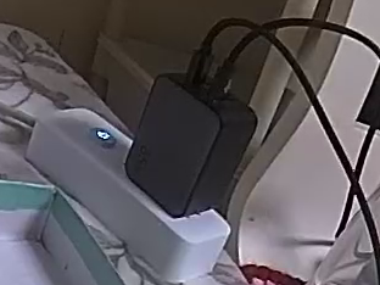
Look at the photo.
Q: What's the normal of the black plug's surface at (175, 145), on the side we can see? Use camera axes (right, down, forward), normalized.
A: x=-0.54, y=0.12, z=-0.83
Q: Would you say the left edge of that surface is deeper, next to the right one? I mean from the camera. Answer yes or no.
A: Yes
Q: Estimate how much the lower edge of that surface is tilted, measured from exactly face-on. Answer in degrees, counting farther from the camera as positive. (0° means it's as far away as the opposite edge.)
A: 9
